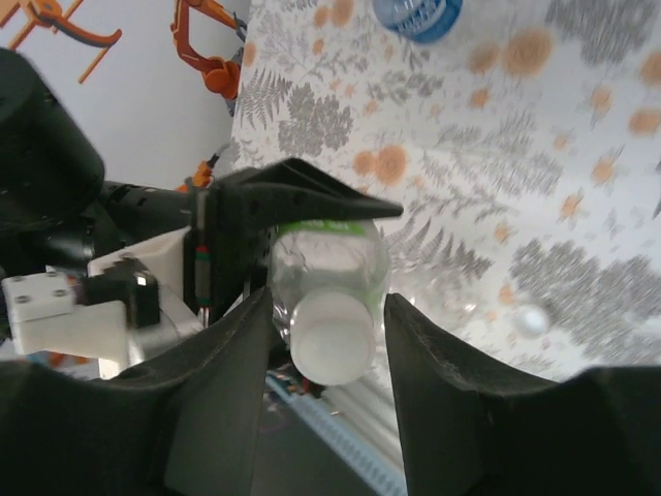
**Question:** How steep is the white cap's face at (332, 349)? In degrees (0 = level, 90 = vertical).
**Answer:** 48°

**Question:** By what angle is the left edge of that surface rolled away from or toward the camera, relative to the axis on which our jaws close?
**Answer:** toward by 1°

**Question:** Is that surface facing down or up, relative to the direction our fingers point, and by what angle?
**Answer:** up by 34°

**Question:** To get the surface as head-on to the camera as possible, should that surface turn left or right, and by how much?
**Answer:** turn it left by 1°

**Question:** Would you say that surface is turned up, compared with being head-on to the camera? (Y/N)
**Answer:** N

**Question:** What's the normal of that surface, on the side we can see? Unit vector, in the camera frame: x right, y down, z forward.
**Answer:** x=0.01, y=0.28, z=-0.96

